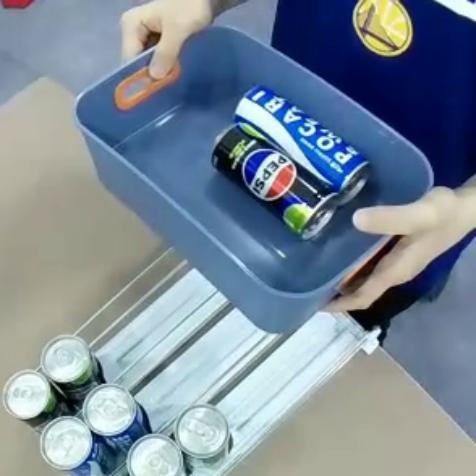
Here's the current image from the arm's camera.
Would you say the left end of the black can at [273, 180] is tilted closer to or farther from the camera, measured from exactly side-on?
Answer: Farther
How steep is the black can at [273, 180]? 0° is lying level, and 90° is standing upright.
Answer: 3 degrees
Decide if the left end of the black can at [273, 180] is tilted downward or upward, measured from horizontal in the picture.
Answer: Up
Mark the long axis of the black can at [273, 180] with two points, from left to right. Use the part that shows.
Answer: [217, 140] and [328, 223]
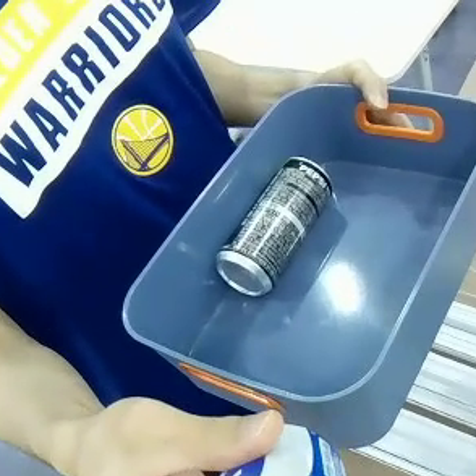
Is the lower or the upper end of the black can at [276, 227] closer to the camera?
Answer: Lower
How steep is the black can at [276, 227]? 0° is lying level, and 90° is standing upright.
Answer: 2 degrees
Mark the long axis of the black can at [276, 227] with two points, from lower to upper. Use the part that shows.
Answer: [236, 290] and [317, 164]
